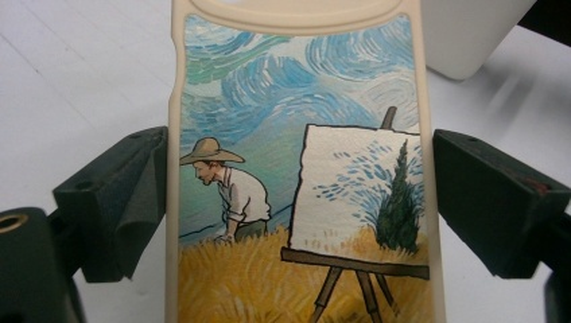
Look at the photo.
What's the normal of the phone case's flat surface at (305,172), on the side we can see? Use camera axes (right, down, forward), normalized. [0.06, -0.13, -0.99]
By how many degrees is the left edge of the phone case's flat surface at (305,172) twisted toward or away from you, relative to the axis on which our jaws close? Toward me by 3 degrees
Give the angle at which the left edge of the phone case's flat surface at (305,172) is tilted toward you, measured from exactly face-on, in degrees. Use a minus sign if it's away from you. 7
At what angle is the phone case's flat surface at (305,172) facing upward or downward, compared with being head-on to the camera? Upward by 5 degrees
